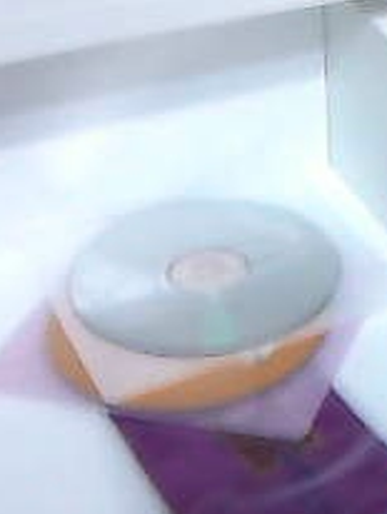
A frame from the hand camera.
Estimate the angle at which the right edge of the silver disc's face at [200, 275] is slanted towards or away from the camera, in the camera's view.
Towards the camera by 8 degrees.
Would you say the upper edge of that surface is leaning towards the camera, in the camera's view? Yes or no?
No.
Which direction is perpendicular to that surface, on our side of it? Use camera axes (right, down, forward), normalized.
(-0.09, -0.77, -0.63)
